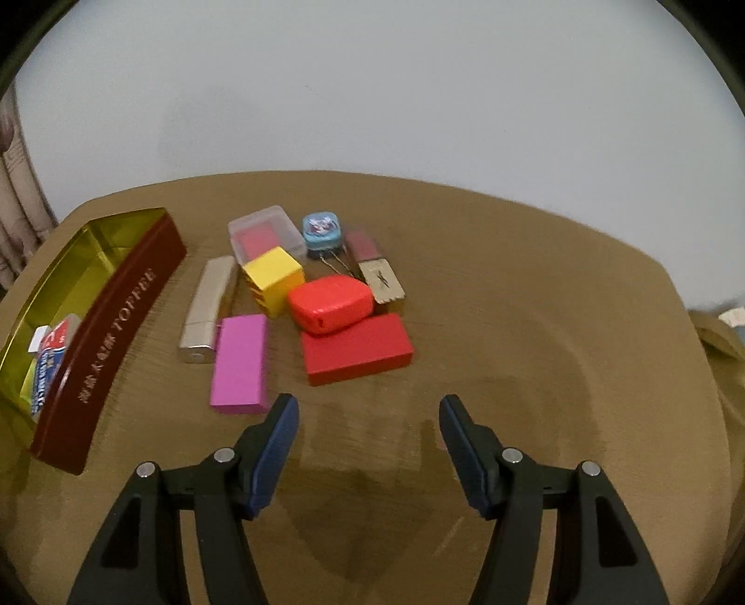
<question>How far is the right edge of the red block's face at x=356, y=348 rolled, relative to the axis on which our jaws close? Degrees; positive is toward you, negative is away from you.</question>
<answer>0</answer>
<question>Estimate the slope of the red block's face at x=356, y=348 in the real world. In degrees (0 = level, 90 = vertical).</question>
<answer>2°</answer>
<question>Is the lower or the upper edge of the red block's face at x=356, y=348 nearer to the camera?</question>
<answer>Lower</answer>
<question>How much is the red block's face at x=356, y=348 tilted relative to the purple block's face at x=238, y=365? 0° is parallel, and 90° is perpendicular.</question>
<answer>1°</answer>
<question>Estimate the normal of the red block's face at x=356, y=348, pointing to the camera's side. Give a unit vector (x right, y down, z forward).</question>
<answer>x=0.02, y=-0.62, z=-0.78</answer>
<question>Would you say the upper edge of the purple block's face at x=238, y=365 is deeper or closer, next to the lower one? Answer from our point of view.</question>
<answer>Deeper</answer>
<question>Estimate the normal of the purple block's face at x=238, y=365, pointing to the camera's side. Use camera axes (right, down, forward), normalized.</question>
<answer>x=0.03, y=-0.63, z=-0.78</answer>
